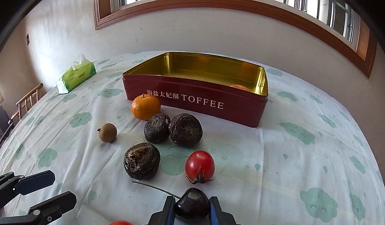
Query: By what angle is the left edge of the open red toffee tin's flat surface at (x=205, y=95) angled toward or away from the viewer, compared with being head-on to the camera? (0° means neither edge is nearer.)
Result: 18° away
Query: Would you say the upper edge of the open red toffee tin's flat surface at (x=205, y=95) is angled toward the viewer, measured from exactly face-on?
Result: yes
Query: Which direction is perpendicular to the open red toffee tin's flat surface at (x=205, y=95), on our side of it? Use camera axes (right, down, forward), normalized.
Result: (-0.36, 0.48, -0.80)
